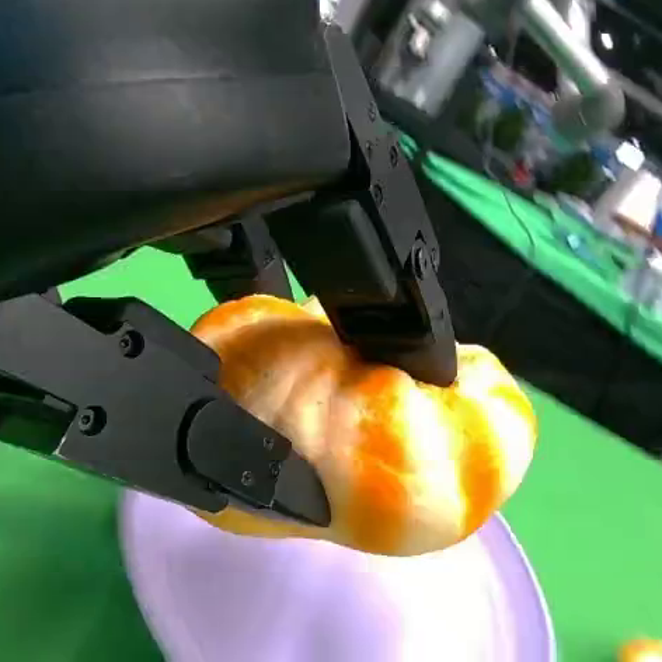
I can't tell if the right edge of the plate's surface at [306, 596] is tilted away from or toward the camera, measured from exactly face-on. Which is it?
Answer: away from the camera
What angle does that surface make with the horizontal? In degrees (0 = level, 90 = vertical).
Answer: 0 deg
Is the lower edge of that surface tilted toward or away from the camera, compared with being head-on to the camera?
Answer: toward the camera
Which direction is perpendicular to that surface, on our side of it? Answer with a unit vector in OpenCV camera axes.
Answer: (0.46, -0.79, -0.42)
